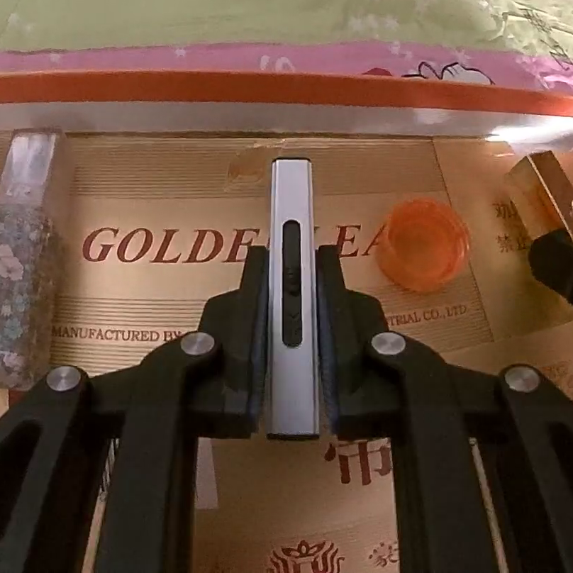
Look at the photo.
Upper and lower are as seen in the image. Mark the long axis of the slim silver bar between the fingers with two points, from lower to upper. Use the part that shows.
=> (x=296, y=438) and (x=290, y=159)
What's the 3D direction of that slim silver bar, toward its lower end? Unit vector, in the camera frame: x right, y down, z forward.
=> [0.01, 0.90, -0.43]
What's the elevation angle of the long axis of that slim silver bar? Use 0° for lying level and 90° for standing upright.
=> 9°.
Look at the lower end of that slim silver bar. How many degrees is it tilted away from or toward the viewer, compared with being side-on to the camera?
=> 27° toward.
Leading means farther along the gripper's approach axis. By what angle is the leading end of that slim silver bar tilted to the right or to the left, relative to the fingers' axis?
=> 1° left.
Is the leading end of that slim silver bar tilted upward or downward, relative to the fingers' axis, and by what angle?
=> 30° up.
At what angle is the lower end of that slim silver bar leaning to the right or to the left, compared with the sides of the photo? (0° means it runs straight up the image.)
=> 1° right.
